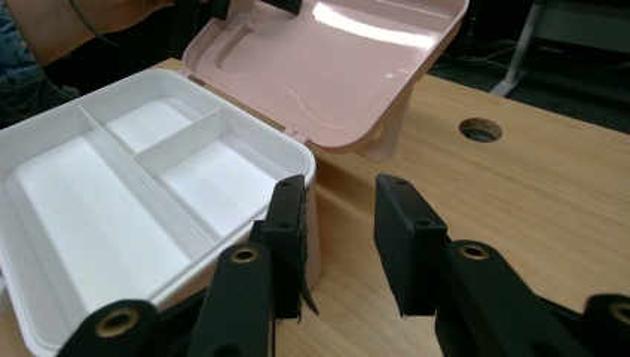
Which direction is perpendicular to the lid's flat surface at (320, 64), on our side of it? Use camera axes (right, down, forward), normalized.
x=-0.24, y=-0.43, z=-0.87
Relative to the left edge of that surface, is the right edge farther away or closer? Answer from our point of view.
closer
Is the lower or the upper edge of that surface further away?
upper
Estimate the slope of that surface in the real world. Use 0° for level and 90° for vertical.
20°
